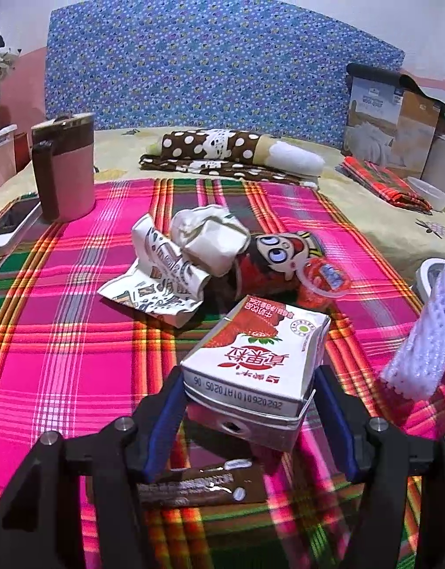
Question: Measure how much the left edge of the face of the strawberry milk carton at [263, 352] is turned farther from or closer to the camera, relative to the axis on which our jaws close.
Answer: 5 degrees closer

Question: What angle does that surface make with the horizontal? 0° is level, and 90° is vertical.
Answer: 15 degrees

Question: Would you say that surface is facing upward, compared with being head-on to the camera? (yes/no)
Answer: Yes

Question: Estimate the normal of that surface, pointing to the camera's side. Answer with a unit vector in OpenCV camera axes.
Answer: [0.06, -0.90, -0.44]

